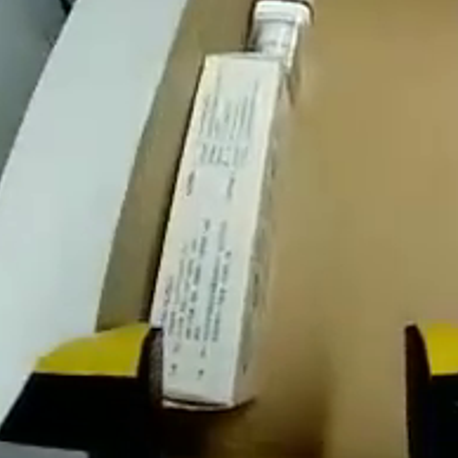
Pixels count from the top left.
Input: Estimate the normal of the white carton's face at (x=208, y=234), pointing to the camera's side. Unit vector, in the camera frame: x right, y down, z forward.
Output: [-0.12, -0.29, -0.95]
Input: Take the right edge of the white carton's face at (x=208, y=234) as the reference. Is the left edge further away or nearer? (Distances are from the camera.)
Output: Further away
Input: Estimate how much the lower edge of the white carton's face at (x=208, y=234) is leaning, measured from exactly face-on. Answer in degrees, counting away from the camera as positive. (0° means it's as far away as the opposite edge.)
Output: -16
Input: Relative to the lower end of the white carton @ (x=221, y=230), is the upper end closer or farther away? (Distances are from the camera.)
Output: Farther away
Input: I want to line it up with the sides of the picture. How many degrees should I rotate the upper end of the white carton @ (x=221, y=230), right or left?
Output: Turn it left by 7 degrees
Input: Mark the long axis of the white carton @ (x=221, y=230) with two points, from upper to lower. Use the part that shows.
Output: (x=245, y=54) and (x=201, y=406)
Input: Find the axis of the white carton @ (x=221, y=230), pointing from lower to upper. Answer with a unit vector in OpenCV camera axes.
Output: [0.12, -0.96, 0.26]
